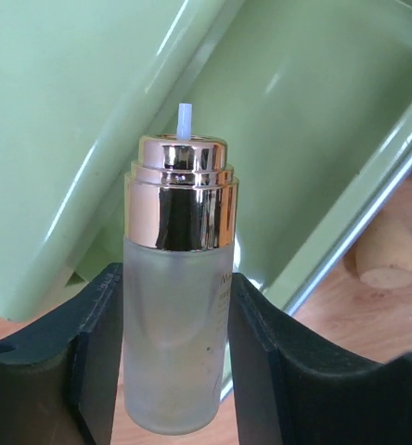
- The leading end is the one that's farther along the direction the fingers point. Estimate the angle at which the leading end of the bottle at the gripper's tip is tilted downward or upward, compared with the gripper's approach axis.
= 49 degrees up
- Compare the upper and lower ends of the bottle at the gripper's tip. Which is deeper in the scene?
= lower
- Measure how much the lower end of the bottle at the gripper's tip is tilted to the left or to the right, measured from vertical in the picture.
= 5 degrees left
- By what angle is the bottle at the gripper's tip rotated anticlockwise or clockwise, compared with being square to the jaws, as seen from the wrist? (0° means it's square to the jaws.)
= 5 degrees clockwise
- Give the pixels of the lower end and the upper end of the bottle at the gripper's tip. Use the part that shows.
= x=164, y=434 and x=191, y=104
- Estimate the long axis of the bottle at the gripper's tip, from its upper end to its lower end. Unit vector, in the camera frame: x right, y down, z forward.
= (-0.09, 0.99, 0.14)
